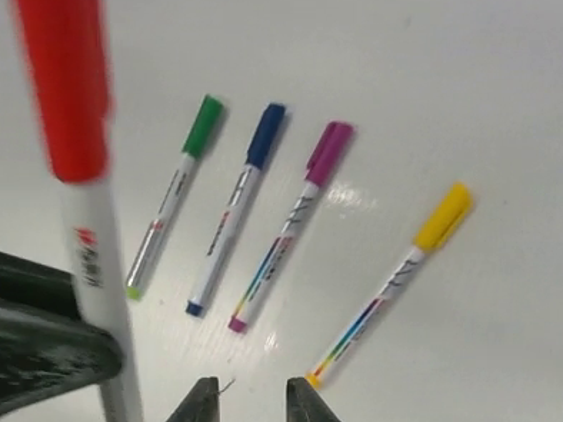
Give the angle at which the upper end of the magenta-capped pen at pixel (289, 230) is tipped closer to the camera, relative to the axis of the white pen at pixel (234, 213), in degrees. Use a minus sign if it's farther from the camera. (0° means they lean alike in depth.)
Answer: 3
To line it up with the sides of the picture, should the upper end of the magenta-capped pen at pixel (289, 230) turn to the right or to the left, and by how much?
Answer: Turn it 27 deg left.
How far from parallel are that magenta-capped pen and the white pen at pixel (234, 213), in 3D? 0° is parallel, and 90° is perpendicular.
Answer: 6 deg.
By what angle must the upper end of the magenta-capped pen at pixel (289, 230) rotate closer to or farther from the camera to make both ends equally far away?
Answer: Turn it 6 deg closer to the camera.
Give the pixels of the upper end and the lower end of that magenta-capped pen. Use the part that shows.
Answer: (345, 122) and (236, 332)
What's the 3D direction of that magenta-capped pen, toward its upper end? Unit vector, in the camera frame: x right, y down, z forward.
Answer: [0.46, -0.88, 0.13]
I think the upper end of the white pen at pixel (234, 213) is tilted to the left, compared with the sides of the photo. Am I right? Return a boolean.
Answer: False
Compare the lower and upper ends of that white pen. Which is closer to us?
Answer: Lower.
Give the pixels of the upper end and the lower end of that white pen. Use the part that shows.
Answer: (278, 104) and (193, 315)
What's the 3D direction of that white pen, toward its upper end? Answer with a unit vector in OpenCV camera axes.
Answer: [0.37, -0.91, 0.18]
